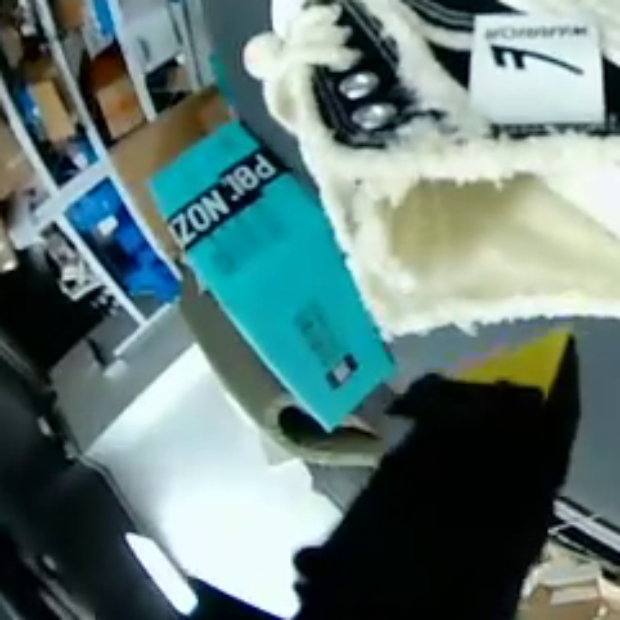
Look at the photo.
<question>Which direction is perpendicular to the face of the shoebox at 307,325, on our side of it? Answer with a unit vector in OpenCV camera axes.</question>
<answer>[0.58, 0.58, -0.57]</answer>
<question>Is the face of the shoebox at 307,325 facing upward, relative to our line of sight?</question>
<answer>no</answer>
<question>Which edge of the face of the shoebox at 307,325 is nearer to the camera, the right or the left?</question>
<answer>the left edge</answer>
